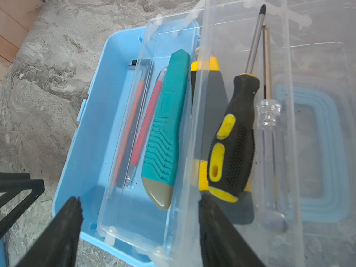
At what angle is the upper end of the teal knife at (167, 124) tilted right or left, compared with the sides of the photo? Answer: right by 10°
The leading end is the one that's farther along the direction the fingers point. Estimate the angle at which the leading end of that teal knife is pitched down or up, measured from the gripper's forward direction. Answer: up by 37°
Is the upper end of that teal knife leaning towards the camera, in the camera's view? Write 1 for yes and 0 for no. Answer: 0
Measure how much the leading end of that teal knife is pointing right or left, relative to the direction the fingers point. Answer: right by 18°
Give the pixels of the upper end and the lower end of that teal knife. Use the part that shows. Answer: (180, 49) and (152, 207)
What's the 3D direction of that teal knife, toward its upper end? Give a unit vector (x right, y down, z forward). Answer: [0.17, -0.94, 0.29]
